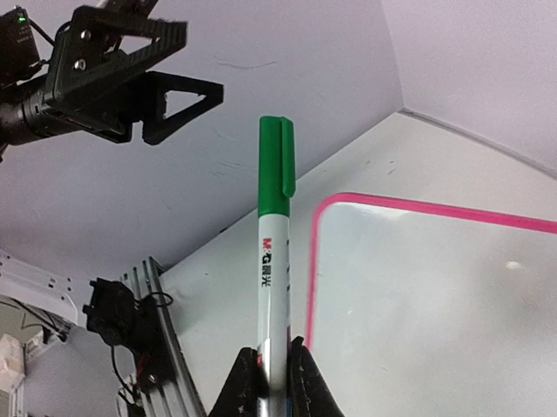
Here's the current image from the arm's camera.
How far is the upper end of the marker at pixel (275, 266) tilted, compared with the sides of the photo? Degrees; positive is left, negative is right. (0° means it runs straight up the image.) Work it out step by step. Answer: Ends: upper (276, 116); lower (273, 416)
Result: -1
